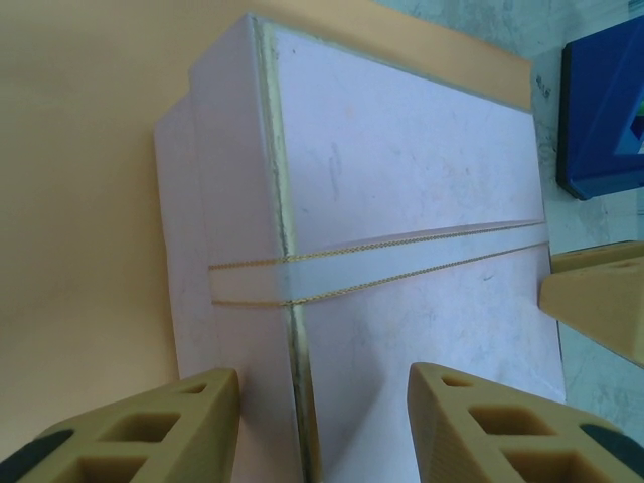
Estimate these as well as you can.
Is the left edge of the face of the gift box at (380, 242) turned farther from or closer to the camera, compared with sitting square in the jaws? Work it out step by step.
Normal (right, down, forward): [0.65, -0.05, -0.76]
Line between the fingertips: [1.00, 0.01, 0.00]
Result: Closer
